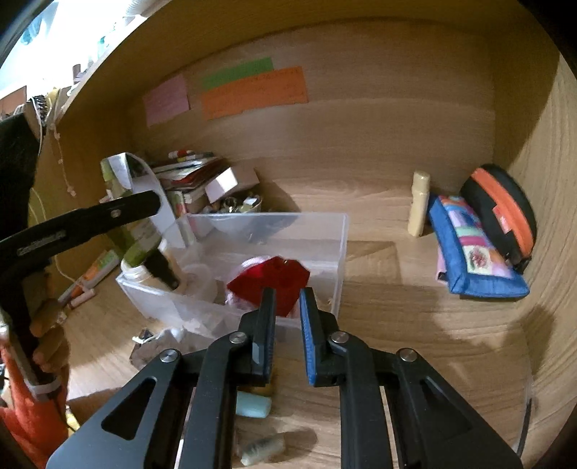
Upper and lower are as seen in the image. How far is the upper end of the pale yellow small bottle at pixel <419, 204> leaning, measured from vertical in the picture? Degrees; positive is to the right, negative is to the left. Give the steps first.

Ends: upper <422, 171>; lower <413, 237>
Result: 7

